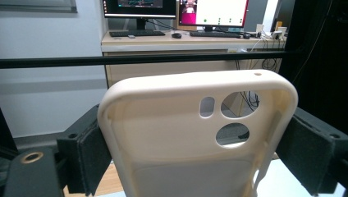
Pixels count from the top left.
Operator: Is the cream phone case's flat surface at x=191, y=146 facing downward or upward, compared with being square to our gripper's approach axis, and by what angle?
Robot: 9° down.
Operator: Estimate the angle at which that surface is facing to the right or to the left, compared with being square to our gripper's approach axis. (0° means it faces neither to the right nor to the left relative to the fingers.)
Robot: 6° right.
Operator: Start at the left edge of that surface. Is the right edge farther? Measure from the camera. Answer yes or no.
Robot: Yes.
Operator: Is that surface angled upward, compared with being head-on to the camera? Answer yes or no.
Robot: No.
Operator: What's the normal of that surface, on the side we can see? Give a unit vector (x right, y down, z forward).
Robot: x=0.10, y=0.44, z=-0.89
